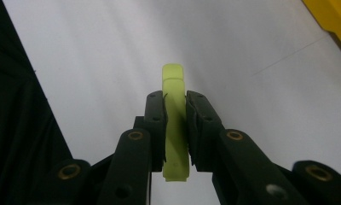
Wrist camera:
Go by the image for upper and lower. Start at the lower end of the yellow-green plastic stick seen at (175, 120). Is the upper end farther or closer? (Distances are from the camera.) Farther
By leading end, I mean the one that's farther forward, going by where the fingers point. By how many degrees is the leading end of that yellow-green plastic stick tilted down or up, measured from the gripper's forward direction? Up by 52°
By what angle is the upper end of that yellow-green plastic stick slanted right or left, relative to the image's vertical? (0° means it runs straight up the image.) Left by 3°
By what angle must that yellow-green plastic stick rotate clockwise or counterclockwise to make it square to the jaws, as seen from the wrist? Turn it clockwise by 2°
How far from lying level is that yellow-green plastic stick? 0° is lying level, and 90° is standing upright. 15°
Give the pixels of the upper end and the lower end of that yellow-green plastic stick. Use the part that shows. (172, 64) and (179, 180)
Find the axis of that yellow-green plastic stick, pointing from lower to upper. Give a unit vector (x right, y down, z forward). (-0.04, -0.94, 0.34)
